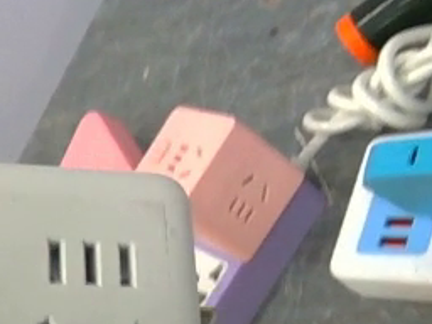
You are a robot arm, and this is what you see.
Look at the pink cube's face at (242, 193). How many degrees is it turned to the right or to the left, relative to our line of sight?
38° to the right.
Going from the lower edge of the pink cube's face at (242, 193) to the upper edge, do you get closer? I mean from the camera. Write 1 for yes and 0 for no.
1
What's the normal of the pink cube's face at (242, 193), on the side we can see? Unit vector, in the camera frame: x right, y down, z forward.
x=0.57, y=0.20, z=-0.79
